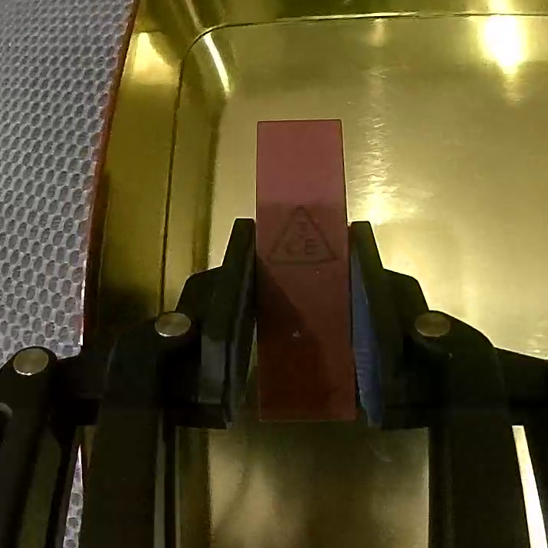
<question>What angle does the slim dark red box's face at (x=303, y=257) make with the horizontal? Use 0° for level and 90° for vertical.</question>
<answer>4°</answer>
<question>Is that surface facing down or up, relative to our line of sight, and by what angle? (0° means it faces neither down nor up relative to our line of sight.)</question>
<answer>6° up</answer>
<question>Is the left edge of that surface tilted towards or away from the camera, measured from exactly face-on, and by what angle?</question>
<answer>1° away from the camera</answer>
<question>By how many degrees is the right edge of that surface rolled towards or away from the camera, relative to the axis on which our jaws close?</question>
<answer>2° towards the camera</answer>
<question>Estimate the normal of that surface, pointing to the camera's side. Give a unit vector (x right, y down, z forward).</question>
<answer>x=-0.08, y=-0.07, z=-0.99</answer>
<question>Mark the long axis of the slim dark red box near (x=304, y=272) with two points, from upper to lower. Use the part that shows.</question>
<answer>(x=301, y=119) and (x=307, y=422)</answer>
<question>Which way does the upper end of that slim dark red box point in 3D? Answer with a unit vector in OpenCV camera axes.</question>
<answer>x=0.00, y=-1.00, z=0.06</answer>
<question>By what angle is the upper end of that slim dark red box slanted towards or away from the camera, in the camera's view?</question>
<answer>4° away from the camera</answer>
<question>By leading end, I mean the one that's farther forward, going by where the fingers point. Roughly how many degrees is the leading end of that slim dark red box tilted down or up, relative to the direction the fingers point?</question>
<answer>51° up</answer>
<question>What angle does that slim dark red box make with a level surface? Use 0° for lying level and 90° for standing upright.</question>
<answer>1°</answer>
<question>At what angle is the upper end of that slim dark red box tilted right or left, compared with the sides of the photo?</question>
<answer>1° left</answer>
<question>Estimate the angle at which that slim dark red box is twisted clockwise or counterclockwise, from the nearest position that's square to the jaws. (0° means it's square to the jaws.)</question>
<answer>2° counterclockwise</answer>
